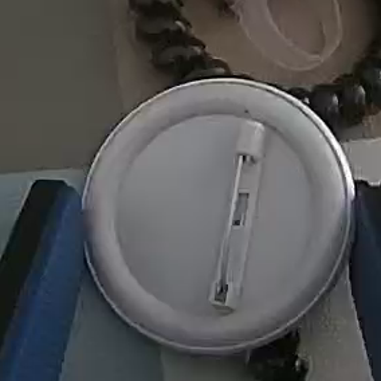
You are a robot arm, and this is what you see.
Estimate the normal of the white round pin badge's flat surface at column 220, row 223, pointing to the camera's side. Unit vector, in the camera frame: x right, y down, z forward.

[-0.07, -0.08, -0.99]

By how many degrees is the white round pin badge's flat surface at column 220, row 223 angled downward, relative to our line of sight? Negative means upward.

-3

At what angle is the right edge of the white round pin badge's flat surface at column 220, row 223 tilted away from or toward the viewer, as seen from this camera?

2° toward the viewer.

